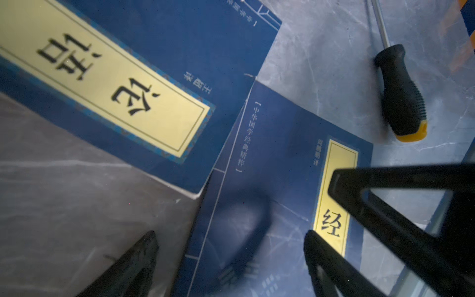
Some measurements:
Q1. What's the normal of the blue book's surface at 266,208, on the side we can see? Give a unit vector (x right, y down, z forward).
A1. x=0.34, y=-0.07, z=-0.94

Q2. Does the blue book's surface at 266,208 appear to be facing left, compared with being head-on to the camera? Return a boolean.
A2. False

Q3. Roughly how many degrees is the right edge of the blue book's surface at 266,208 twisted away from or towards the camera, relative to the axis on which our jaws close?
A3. Away from the camera by 17 degrees

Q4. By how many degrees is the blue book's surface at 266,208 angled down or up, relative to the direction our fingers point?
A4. Up by 31 degrees

